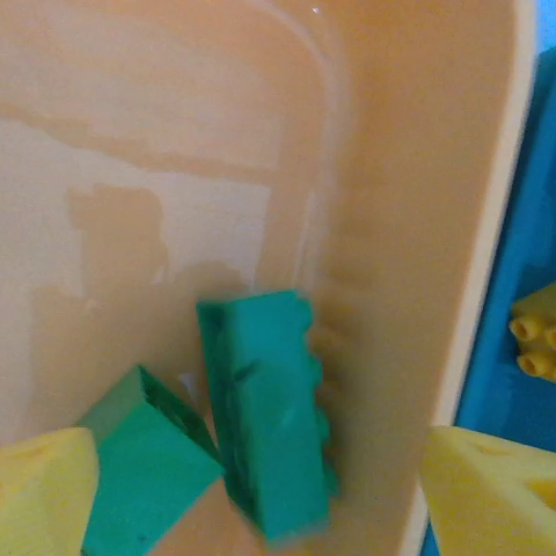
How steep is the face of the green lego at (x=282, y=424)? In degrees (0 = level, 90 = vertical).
5 deg
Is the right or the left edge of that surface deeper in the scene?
right
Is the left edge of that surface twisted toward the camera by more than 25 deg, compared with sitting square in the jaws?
no
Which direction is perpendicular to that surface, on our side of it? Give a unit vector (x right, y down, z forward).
[0.33, 0.05, -0.94]
